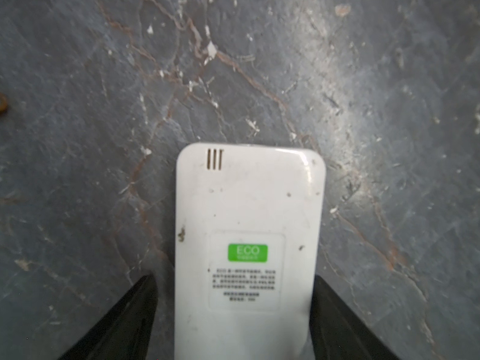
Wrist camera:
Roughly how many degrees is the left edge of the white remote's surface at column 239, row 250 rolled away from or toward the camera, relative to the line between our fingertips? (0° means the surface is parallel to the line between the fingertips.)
Away from the camera by 1°.
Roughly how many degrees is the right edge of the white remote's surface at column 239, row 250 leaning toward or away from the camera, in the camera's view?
Away from the camera by 3°.
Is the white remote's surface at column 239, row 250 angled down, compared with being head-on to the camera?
Yes.
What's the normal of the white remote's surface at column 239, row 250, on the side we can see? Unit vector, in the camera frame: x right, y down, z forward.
x=0.05, y=0.17, z=-0.98
